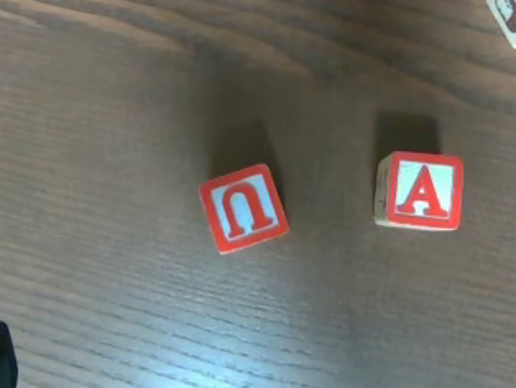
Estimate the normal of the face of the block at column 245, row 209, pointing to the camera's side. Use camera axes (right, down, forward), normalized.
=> x=-0.03, y=-0.03, z=-1.00
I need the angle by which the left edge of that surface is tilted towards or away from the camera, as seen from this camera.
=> away by 3°
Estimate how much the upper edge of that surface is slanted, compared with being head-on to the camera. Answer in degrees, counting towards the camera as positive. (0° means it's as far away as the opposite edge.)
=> 0
